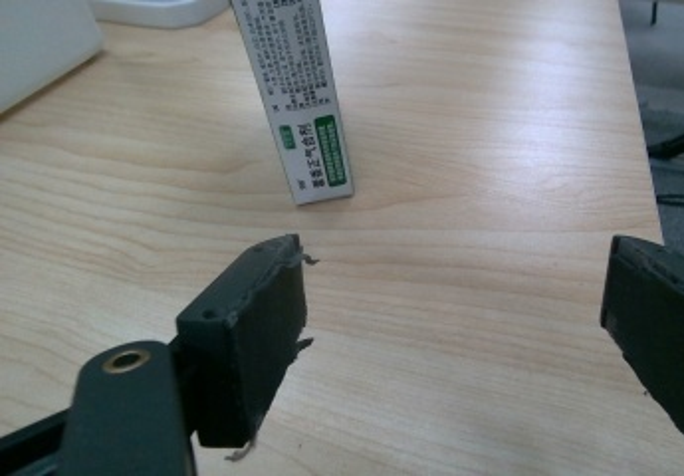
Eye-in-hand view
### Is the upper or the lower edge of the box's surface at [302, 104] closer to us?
the upper edge

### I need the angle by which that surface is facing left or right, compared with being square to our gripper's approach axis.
16 degrees right

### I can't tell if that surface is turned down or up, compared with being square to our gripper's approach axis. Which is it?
down

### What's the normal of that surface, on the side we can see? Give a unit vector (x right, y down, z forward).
(0.13, 0.70, -0.70)

